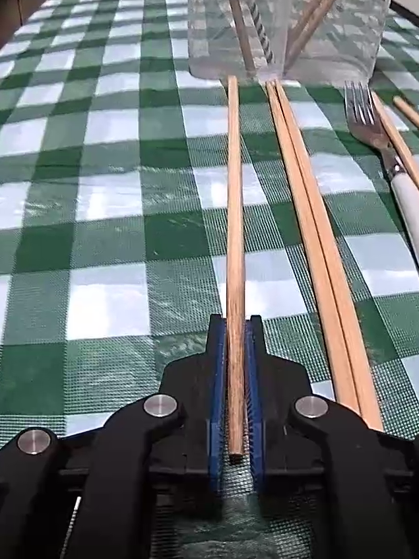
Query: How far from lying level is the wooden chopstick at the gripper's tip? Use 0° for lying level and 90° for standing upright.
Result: 4°
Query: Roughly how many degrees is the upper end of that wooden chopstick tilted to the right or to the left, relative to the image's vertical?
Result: Left by 1°
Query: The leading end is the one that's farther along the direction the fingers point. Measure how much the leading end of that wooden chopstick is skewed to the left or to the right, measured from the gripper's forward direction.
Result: 0°
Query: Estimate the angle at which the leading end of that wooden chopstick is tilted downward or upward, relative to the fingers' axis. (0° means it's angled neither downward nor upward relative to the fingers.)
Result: Up by 27°
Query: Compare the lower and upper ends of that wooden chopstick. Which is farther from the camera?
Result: Upper
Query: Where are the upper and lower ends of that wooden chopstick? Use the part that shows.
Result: [233, 75] and [237, 457]
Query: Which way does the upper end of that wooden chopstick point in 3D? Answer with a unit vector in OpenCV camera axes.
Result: [0.04, -0.77, 0.64]
